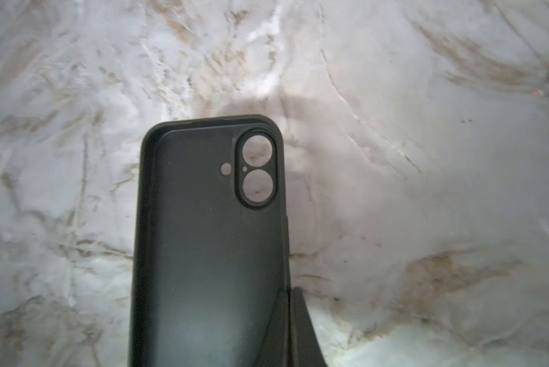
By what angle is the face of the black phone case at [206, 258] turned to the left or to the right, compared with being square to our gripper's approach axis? Left by 5°.
